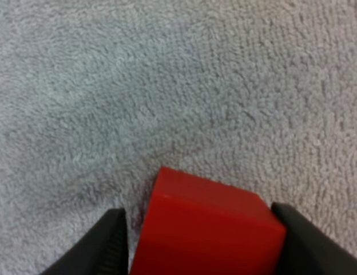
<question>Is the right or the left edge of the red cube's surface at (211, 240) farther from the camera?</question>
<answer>the right edge</answer>
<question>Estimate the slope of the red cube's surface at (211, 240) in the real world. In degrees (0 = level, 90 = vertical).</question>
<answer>9 degrees</answer>
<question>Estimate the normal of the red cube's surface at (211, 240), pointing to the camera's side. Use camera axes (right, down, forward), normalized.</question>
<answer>[0.09, 0.02, -1.00]</answer>
